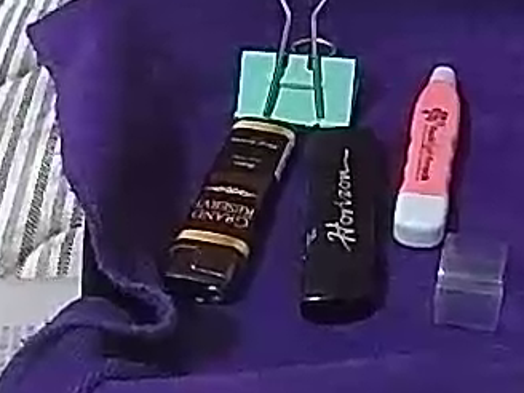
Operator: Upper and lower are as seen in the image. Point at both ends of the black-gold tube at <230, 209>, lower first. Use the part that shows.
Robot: <194, 301> and <267, 117>
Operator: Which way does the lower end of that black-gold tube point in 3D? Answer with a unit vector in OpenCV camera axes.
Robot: (-0.25, 0.68, -0.69)
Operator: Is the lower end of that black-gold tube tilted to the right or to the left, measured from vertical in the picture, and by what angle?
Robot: left by 22 degrees
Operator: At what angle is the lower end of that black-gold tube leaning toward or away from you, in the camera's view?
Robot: toward by 43 degrees
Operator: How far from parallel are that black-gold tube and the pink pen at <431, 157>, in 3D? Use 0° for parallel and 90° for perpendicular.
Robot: 2 degrees
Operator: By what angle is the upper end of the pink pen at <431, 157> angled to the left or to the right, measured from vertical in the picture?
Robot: right by 9 degrees
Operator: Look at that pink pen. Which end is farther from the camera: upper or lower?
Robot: upper
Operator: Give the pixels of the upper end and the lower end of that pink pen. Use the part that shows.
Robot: <445, 65> and <417, 249>
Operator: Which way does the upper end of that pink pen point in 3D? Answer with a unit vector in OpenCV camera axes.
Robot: (0.21, -0.68, 0.71)
